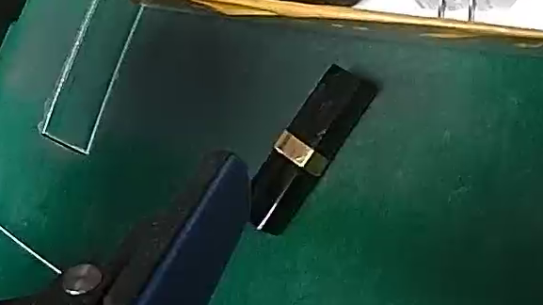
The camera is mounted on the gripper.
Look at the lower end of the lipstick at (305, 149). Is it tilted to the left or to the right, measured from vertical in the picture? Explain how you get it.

Ends: lower (255, 228); upper (356, 69)
Result: Left.

